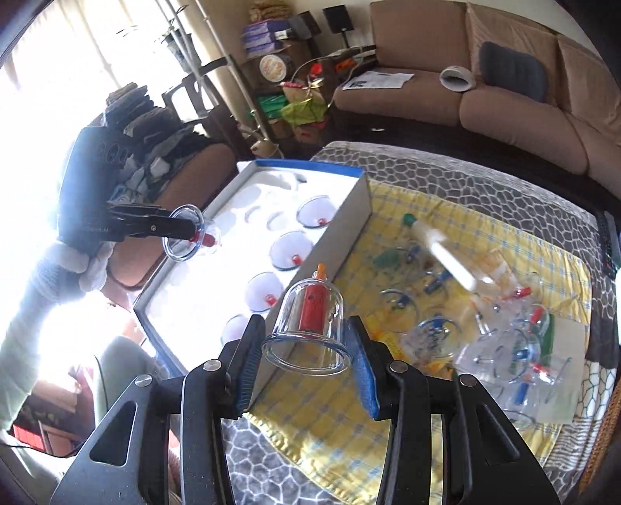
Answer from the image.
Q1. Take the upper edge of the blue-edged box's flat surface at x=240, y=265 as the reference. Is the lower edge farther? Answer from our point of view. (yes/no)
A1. No.

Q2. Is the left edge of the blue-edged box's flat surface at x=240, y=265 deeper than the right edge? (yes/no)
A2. Yes.

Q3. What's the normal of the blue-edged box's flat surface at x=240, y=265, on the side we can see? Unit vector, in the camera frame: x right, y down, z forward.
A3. (-0.28, -0.58, -0.77)

